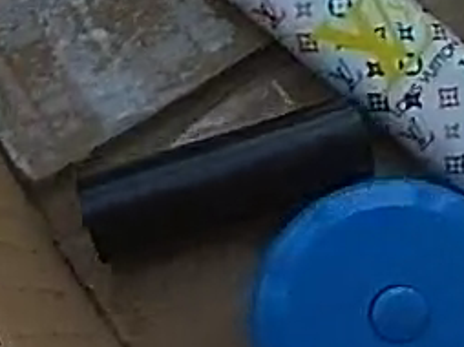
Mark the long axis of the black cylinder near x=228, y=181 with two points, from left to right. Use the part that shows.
x=82, y=226 and x=373, y=132
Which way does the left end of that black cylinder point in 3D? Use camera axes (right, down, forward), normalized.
[-0.95, 0.32, -0.06]
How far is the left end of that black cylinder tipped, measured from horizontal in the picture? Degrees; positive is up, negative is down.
-18
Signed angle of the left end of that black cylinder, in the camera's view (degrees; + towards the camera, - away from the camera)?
3
